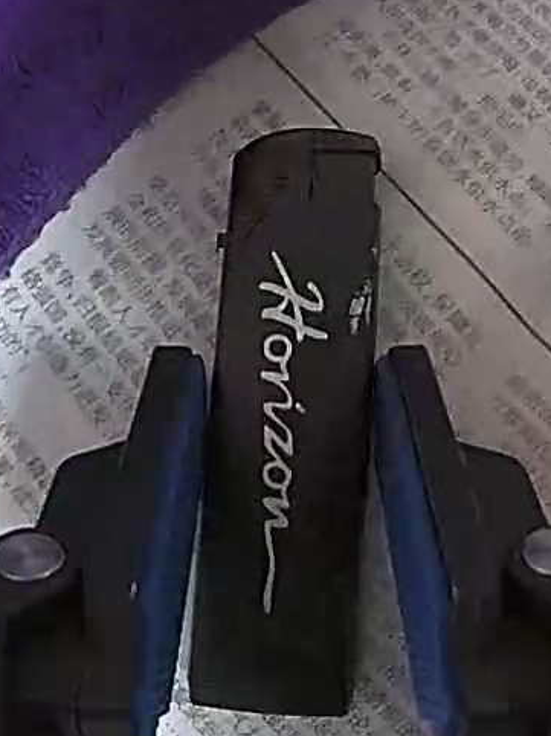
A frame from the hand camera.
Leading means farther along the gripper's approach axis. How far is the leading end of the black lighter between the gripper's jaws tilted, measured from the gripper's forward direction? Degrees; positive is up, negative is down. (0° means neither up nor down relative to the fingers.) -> 48
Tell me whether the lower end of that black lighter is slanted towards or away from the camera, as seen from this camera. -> Towards.
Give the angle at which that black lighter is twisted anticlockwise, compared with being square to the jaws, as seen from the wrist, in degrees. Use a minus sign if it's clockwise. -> -6
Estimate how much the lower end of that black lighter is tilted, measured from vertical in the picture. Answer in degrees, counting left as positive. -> 5
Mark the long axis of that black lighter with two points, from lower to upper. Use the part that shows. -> column 261, row 712 and column 309, row 128
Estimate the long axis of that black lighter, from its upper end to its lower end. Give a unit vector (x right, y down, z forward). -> x=-0.08, y=0.97, z=-0.22
